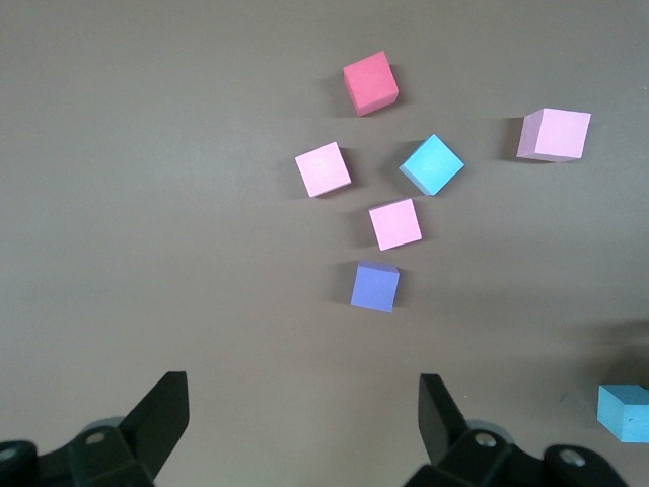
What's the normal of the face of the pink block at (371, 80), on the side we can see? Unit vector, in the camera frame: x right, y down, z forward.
[-0.11, 0.14, -0.98]

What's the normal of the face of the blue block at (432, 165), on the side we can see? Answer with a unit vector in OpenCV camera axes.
[-0.08, 0.12, -0.99]

